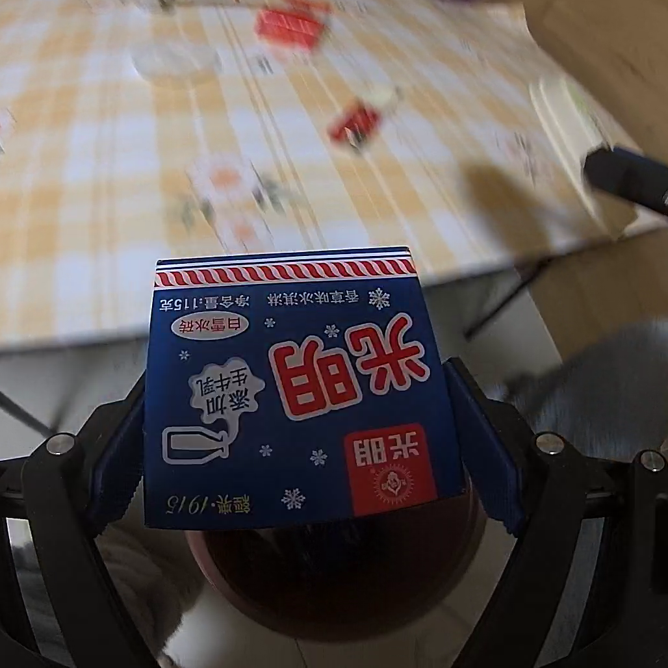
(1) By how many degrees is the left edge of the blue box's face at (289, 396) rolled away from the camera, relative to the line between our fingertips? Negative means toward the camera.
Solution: -6
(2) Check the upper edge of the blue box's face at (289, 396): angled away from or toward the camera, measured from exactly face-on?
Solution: away from the camera
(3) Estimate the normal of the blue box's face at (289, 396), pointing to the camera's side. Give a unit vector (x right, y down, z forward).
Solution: [0.18, -0.45, -0.88]
